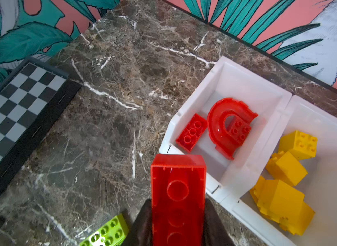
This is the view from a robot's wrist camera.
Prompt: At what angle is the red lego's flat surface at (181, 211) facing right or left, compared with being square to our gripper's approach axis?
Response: 2° left

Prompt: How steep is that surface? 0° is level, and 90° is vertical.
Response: 19°

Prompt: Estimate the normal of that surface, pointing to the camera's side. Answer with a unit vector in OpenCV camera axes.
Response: [-0.07, -0.05, -1.00]

